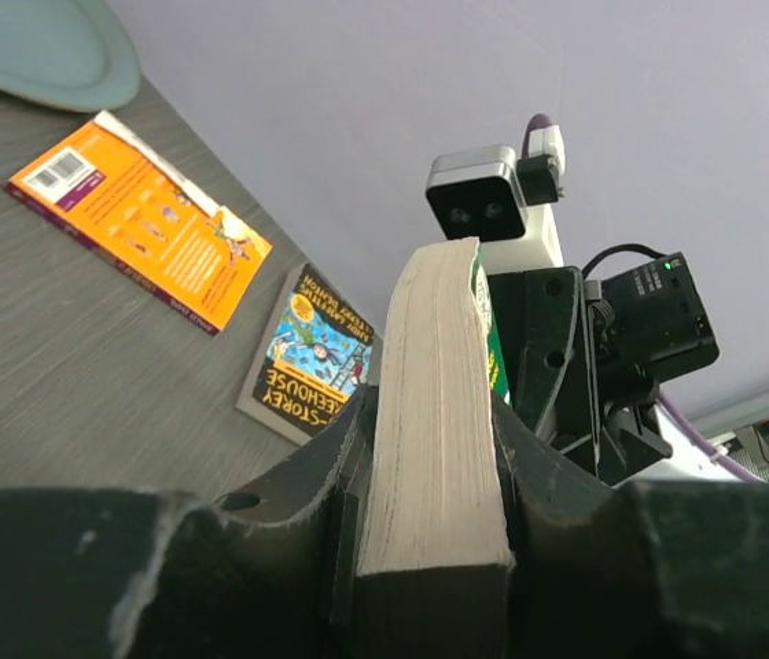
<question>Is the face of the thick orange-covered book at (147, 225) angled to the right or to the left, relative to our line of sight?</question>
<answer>right</answer>
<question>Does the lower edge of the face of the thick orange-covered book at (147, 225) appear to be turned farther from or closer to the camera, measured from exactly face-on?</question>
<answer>closer</answer>
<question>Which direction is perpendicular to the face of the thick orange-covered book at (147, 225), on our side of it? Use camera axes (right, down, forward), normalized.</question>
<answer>(0.70, -0.42, -0.58)</answer>
